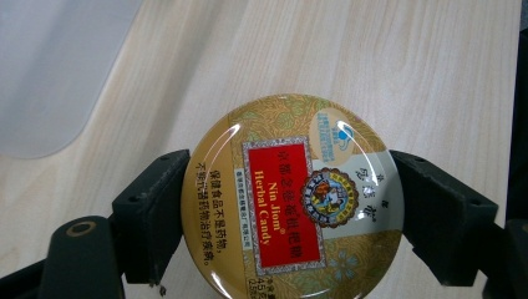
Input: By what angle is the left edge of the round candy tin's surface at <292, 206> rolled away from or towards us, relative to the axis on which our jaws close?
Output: 1° towards us
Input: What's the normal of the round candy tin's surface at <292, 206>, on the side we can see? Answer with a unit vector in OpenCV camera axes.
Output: (0.01, -0.11, -0.99)
